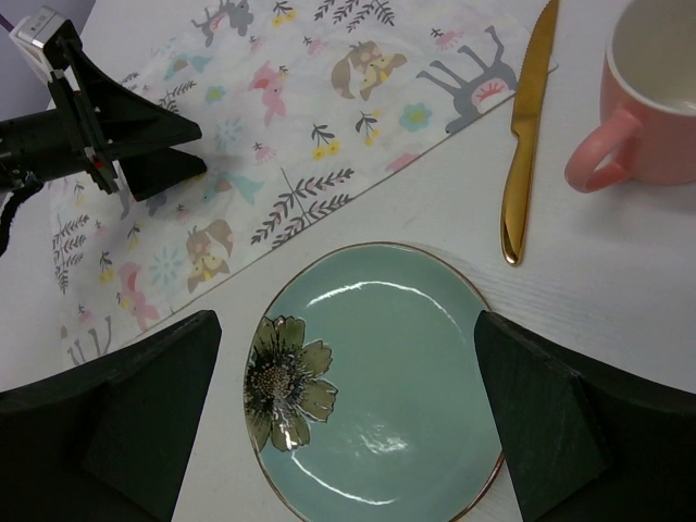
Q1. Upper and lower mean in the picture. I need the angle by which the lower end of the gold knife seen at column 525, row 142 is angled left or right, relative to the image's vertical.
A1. 8° left

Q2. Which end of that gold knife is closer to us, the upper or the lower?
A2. The lower end

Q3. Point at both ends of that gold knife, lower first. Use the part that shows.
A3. column 506, row 264 and column 546, row 0

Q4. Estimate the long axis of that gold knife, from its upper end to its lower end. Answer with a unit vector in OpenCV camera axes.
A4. [-0.22, 0.96, -0.18]

